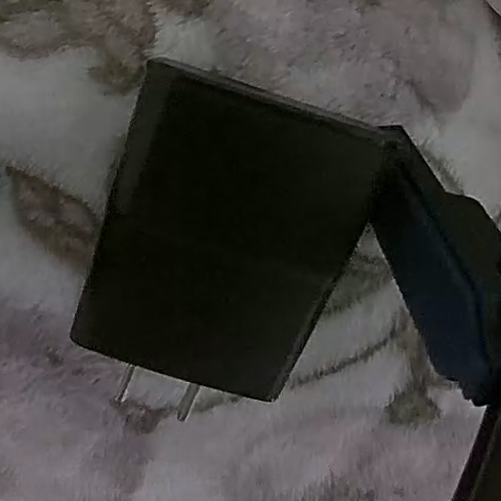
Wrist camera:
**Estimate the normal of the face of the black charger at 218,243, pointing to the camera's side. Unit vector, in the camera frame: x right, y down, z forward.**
[0.03, 0.43, -0.90]

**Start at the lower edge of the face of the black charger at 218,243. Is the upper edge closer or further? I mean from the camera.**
Closer

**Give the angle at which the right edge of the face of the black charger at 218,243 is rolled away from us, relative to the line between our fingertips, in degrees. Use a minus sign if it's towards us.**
-6

